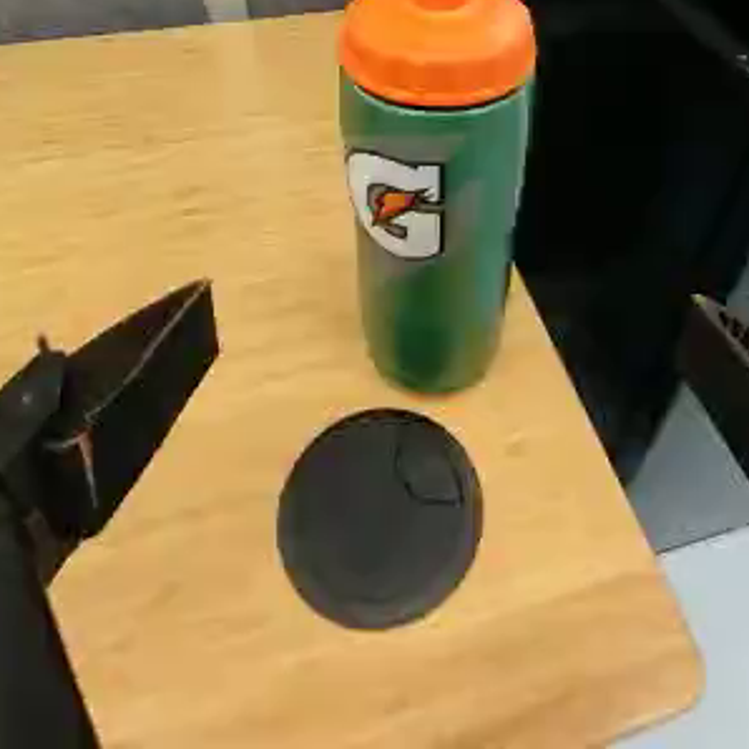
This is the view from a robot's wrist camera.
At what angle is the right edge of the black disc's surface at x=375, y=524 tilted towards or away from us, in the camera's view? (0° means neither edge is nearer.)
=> Towards us by 4°
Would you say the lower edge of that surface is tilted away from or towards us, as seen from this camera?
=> Towards us
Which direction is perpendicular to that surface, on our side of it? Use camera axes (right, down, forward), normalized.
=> [-0.07, -0.49, -0.87]
